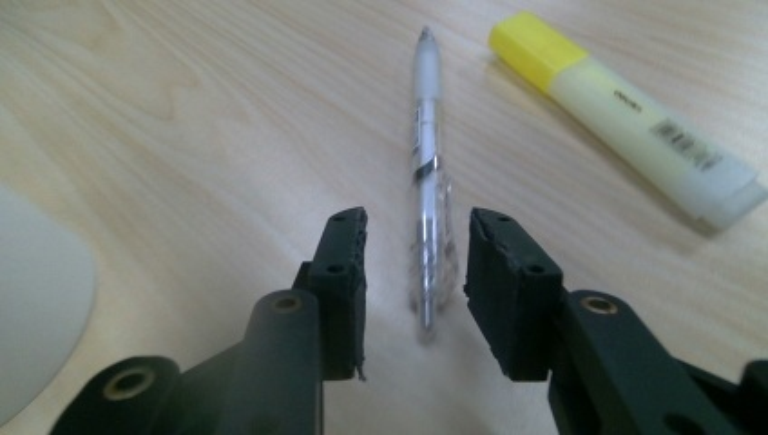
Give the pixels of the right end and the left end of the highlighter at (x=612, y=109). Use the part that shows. (x=745, y=213) and (x=499, y=20)
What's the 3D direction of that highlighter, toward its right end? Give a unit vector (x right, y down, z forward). (0.51, 0.73, -0.45)
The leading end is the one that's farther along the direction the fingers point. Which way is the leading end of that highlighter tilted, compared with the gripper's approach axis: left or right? Left
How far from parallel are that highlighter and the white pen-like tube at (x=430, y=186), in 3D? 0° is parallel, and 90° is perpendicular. 33°
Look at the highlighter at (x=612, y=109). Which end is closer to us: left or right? The right end
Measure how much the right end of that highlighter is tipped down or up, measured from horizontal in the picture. Down by 38°
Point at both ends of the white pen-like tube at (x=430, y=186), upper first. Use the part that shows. (x=425, y=28) and (x=434, y=336)
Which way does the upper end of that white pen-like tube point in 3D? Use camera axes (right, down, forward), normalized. (0.04, -0.87, 0.50)
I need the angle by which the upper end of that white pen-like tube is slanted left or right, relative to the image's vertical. Left by 2°
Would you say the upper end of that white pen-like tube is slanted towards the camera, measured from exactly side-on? No
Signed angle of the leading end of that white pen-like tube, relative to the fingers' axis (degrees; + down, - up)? -43
